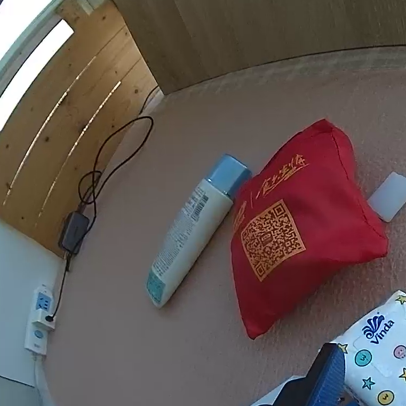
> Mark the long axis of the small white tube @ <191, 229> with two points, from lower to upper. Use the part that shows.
<151, 302> and <239, 161>
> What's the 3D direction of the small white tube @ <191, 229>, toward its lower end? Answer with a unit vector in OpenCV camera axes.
x=-0.58, y=0.81, z=0.08
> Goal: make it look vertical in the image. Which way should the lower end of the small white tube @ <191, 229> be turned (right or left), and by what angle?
Turn it right by 32 degrees
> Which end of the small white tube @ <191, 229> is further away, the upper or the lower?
The lower end
